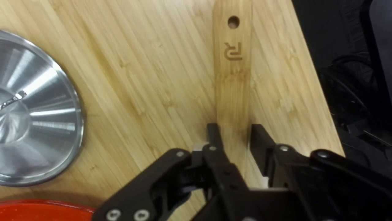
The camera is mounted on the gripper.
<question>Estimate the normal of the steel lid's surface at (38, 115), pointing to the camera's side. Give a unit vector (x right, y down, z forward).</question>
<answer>x=0.03, y=0.26, z=-0.97</answer>
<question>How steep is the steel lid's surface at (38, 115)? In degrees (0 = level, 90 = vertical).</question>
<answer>3°.</answer>
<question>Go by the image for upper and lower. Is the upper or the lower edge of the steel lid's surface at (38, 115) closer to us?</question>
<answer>The upper edge.</answer>
